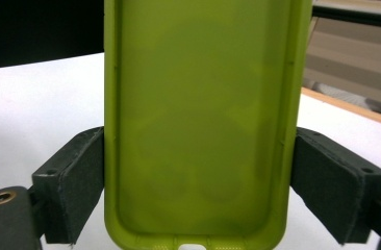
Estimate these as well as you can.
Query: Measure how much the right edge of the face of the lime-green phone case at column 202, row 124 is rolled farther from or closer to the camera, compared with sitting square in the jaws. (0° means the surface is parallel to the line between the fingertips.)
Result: 0°
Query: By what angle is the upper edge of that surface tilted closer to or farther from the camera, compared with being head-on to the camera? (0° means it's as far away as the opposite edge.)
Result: 7° closer to the camera
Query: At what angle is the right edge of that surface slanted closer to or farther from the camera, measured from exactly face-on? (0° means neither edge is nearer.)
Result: 6° farther from the camera
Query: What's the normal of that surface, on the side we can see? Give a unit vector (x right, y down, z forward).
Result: x=0.06, y=0.13, z=-0.99
